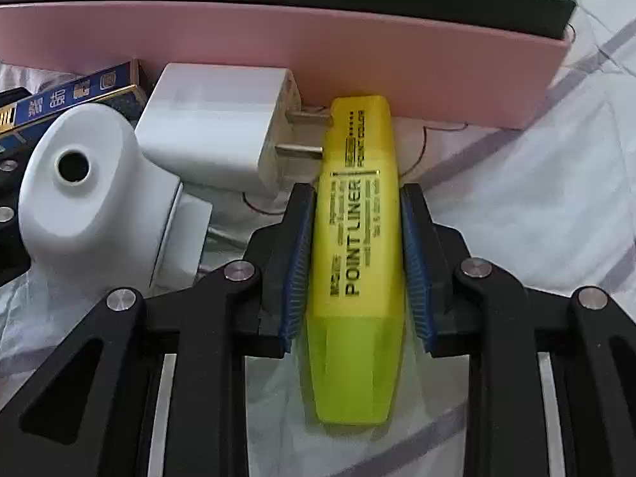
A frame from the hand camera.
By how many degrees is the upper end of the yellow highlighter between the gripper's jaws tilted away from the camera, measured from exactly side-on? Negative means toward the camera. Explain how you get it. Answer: Ends: upper x=359, y=95; lower x=355, y=424
Axis, lower to upper (right, down, forward): [0.05, -0.96, 0.26]
Result: 14
